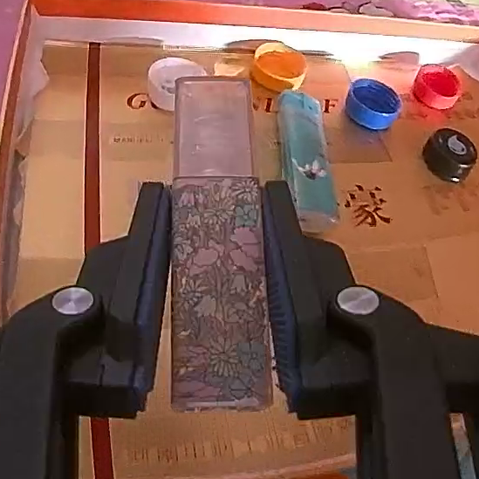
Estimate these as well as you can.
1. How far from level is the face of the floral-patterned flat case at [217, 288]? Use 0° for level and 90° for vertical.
10 degrees
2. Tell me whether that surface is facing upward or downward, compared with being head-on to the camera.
Up
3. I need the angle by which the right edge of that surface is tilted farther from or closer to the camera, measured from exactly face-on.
Farther by 6 degrees
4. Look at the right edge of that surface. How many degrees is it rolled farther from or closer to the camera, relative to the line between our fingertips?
Farther by 5 degrees
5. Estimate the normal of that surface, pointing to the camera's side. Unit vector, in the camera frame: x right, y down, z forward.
[0.14, -0.35, -0.93]
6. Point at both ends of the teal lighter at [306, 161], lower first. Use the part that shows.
[318, 233] and [293, 89]
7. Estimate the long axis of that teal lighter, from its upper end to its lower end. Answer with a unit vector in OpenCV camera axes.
[0.04, 0.83, -0.56]
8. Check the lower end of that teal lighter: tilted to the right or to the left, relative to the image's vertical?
Right
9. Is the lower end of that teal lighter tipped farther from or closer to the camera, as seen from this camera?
Closer
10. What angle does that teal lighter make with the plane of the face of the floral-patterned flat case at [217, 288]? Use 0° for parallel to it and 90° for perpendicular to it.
13 degrees
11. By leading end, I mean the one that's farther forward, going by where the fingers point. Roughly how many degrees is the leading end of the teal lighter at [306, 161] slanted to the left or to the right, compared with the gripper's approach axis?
0 degrees
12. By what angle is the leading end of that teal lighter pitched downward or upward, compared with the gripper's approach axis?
Up by 22 degrees
